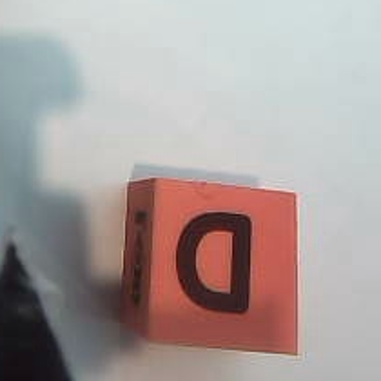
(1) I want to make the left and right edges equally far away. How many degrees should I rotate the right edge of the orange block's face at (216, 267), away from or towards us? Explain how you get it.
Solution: Normal (right, down, forward): x=0.25, y=-0.03, z=-0.97
Result: Turn it towards us by 16 degrees
